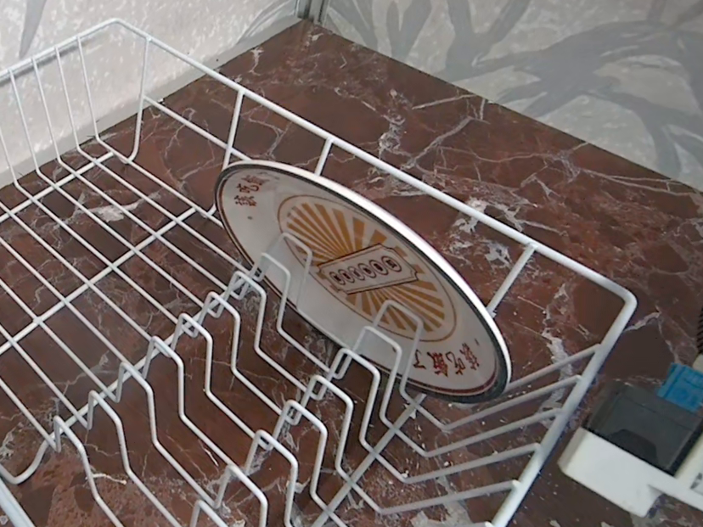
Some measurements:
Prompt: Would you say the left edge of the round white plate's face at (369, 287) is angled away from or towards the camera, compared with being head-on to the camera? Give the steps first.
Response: Normal (right, down, forward): [-0.57, 0.72, -0.39]
Result: Away from the camera.

